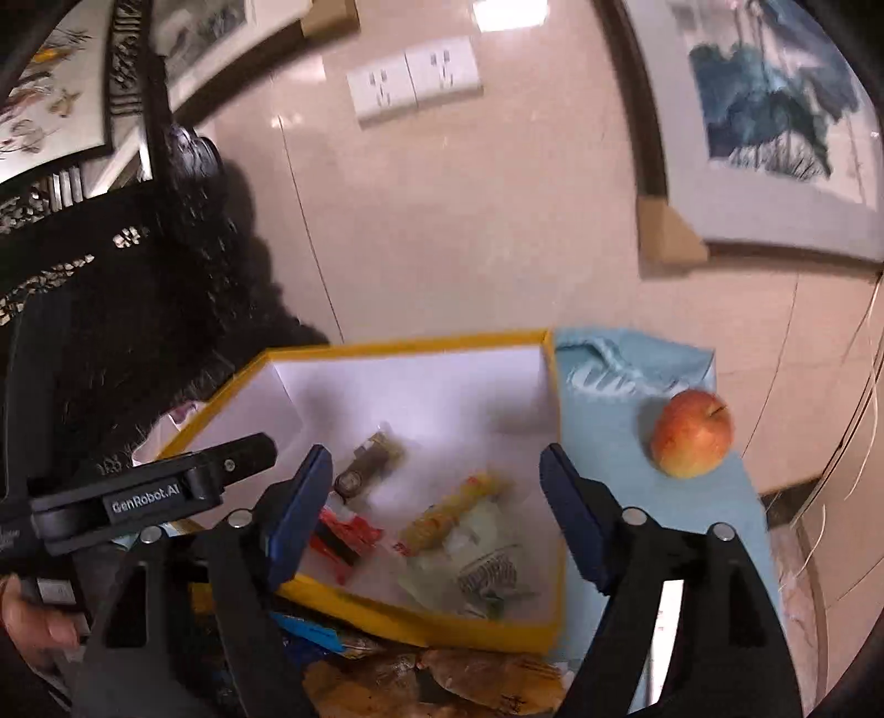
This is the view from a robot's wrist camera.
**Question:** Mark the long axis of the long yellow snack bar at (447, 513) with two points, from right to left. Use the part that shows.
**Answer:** (495, 471) and (397, 553)

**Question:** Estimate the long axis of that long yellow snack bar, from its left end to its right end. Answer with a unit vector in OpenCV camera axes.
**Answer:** x=0.74, y=-0.49, z=0.46

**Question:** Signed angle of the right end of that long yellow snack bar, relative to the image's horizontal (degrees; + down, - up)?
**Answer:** -40

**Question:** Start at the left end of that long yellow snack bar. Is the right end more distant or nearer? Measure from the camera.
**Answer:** More distant.

